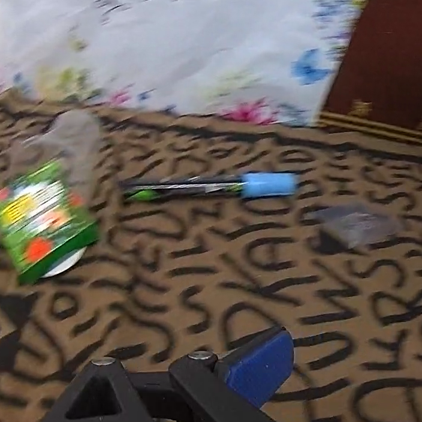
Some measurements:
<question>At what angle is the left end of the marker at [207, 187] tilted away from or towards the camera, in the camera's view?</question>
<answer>Towards the camera by 8 degrees.</answer>
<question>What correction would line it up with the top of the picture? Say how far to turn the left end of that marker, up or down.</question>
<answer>Turn it up by 3 degrees.</answer>
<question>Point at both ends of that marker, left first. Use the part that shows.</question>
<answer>[119, 192] and [296, 183]</answer>
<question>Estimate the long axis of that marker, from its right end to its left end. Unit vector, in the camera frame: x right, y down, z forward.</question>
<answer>x=-0.99, y=0.06, z=-0.13</answer>
